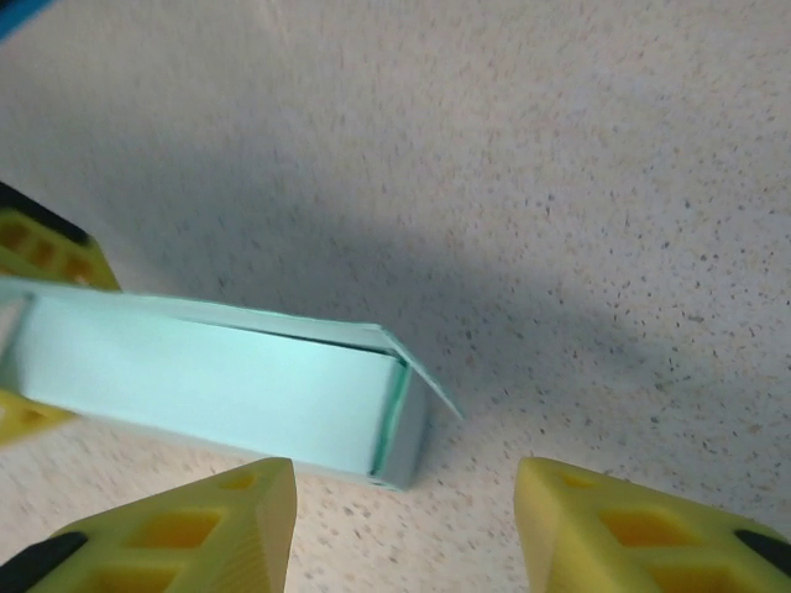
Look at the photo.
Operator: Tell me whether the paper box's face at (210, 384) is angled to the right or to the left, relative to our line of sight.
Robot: Left.
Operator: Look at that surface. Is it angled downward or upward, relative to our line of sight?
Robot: Up.
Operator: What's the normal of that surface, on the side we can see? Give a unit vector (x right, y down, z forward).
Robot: x=-0.13, y=-0.35, z=-0.93
